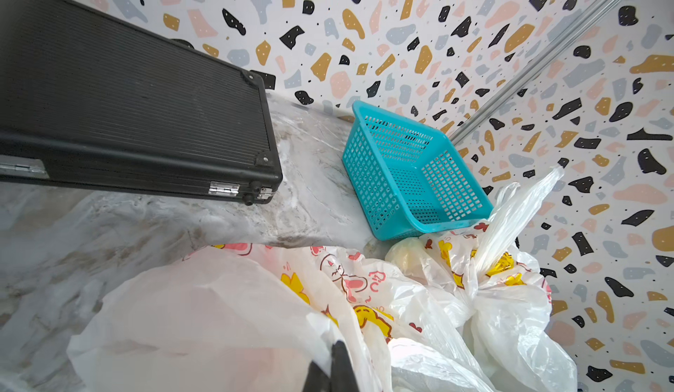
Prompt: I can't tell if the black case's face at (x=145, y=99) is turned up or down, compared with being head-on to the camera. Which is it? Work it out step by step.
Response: Normal (right, down, forward): x=0.54, y=-0.55, z=-0.64
Result: Up.

